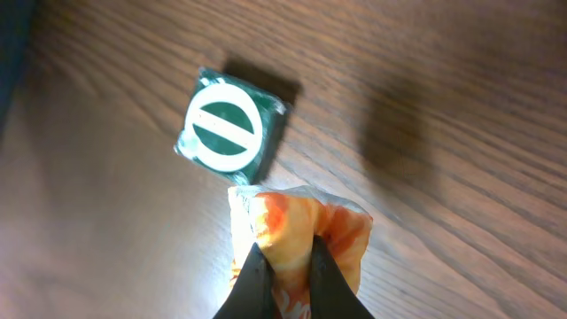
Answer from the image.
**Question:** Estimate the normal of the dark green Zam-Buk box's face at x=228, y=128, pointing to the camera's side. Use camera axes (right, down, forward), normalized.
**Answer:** [-0.32, 0.12, -0.94]

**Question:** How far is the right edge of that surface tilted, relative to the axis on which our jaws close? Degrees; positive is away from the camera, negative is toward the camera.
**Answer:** -19

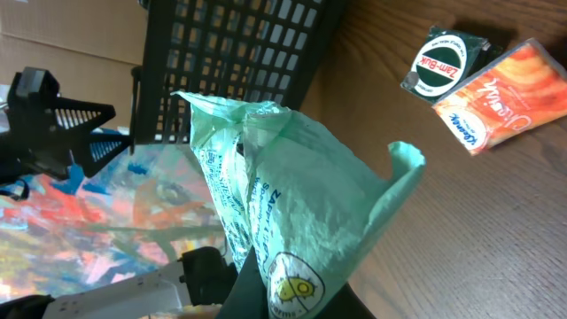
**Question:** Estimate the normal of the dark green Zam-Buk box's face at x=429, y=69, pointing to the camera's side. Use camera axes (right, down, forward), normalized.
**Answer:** [-0.89, -0.09, -0.44]

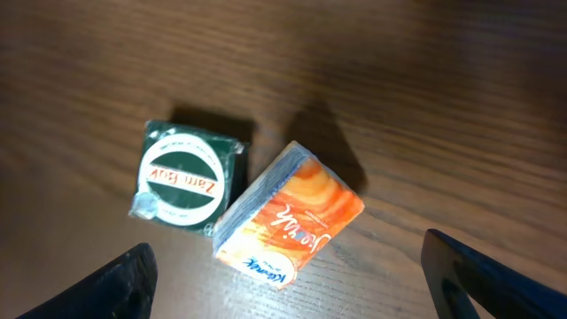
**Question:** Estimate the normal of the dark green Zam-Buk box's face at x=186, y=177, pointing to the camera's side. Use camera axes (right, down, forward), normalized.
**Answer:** [-0.16, 0.06, -0.99]

